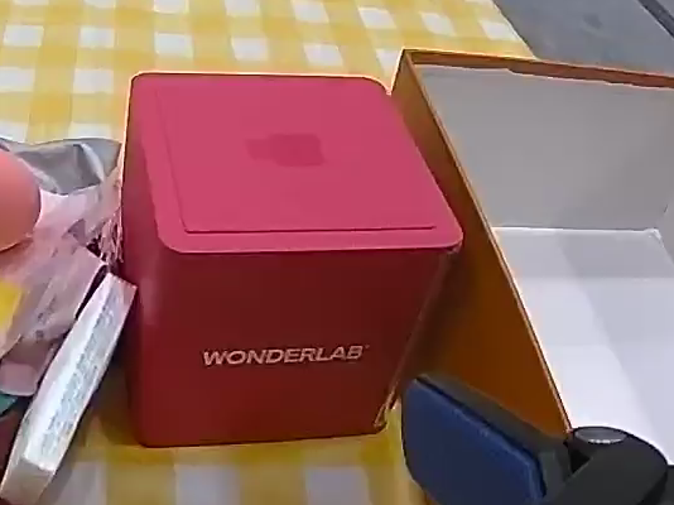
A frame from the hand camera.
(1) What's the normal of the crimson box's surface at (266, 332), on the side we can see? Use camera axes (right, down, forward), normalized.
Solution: (0.24, 0.67, -0.70)
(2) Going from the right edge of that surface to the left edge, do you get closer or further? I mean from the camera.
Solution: Closer.
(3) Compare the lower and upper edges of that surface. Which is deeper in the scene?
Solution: The lower edge.
